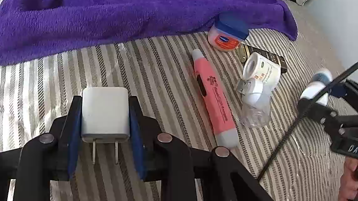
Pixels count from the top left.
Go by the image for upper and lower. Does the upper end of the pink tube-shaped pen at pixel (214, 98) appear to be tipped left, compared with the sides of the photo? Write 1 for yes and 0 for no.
1
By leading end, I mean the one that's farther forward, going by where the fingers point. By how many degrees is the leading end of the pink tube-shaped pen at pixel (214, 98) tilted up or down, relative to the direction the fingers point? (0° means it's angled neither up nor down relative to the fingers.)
37 deg up
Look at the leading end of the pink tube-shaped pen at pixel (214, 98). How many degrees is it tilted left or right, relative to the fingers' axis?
6 deg left
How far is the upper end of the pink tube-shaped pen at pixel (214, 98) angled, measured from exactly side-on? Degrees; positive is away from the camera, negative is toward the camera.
17
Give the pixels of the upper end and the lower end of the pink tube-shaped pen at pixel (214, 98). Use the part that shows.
(195, 49) and (229, 149)
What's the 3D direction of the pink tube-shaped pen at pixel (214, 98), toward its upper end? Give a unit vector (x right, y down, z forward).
(-0.27, -0.91, 0.33)
